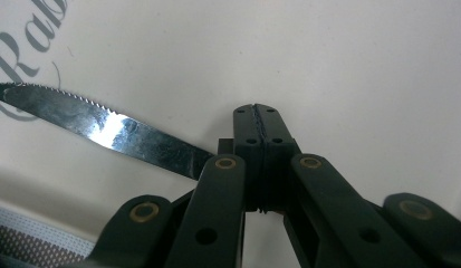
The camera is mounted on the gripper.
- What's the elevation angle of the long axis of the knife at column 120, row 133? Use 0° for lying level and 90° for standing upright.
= 1 degree.
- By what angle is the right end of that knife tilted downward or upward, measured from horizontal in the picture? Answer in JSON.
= {"direction": "down", "degrees": 22}
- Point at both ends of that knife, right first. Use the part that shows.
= column 207, row 169 and column 0, row 83
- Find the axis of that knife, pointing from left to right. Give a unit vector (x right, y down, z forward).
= x=0.92, y=0.39, z=0.05
